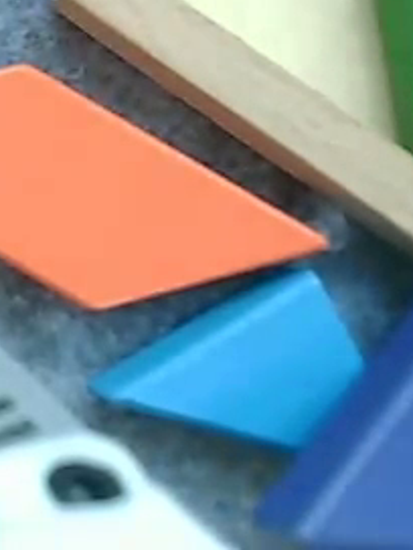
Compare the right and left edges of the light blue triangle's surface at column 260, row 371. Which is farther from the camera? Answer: Right
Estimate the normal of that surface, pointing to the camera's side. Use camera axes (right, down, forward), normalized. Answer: x=0.43, y=0.03, z=-0.90
